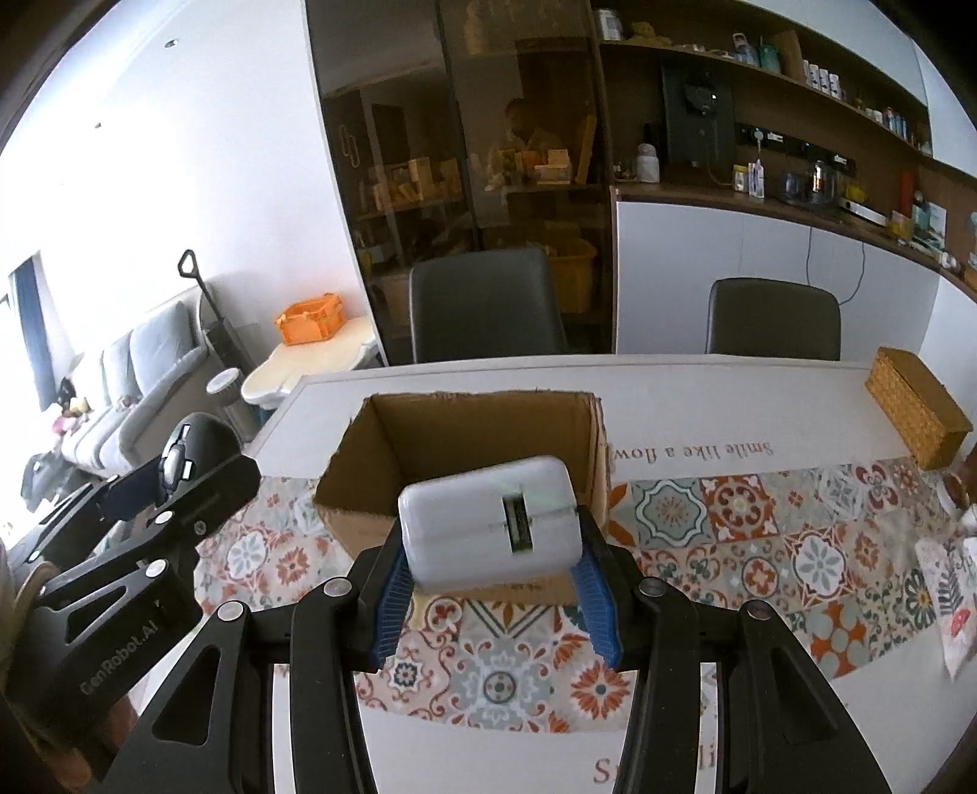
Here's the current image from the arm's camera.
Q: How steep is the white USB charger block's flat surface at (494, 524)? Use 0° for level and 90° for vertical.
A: 36°.
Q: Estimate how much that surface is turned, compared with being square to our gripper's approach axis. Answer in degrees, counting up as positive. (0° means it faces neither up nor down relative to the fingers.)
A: 28
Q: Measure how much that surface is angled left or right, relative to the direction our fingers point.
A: Left by 2°.
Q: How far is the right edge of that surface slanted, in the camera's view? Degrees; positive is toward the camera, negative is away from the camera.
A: 1
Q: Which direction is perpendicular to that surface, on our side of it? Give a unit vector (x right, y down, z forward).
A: [-0.04, -0.30, -0.95]
